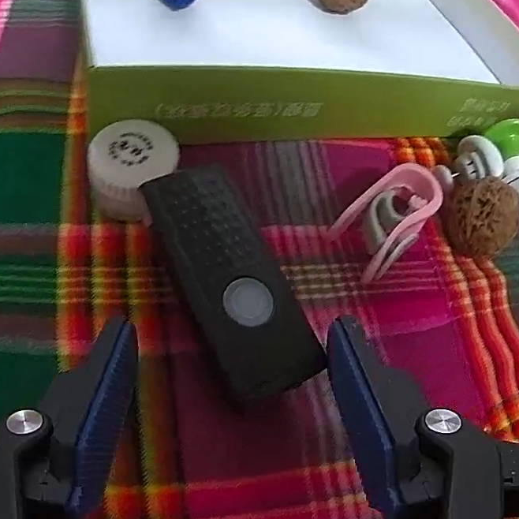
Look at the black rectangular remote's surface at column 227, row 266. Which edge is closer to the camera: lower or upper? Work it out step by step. Normal (right, down, forward): (0.19, -0.43, -0.88)
Result: The lower edge.
